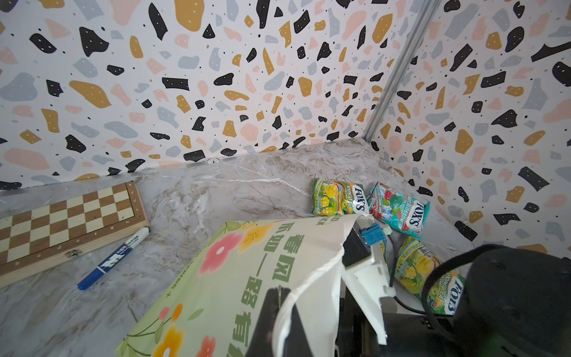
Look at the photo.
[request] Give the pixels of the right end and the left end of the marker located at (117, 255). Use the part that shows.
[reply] (148, 228) and (79, 289)
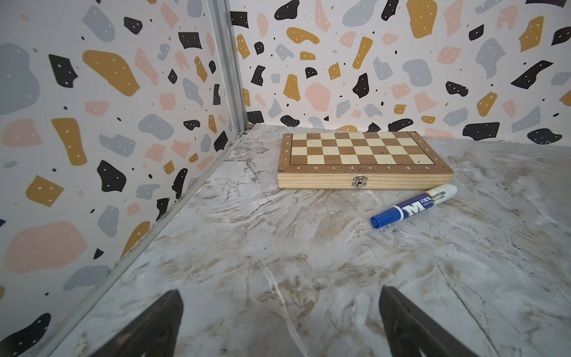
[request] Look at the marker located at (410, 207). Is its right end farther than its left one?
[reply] Yes
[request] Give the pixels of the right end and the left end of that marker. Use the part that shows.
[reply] (456, 187) and (371, 224)
